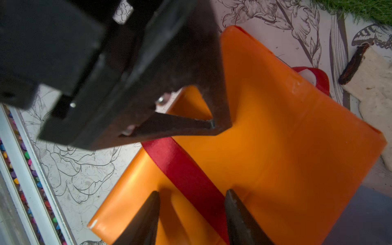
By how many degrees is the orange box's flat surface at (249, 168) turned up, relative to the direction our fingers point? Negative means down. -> 29
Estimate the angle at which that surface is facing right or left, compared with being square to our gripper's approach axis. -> 0 degrees.
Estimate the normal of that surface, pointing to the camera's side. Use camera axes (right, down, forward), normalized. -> x=0.02, y=-0.03, z=-1.00
